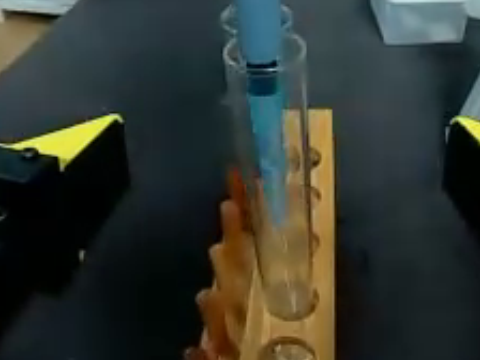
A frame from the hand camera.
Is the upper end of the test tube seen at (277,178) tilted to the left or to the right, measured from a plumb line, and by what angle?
2° left

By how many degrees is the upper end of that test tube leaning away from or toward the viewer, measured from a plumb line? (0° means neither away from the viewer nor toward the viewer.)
2° away

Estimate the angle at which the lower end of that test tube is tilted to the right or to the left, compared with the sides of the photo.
5° right

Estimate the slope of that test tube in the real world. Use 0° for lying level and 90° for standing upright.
88°

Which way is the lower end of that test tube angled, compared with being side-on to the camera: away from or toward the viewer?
away

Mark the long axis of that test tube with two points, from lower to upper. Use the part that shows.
(290,320) and (266,34)

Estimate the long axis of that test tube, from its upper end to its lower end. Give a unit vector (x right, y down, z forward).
(0.10, 0.70, 0.71)

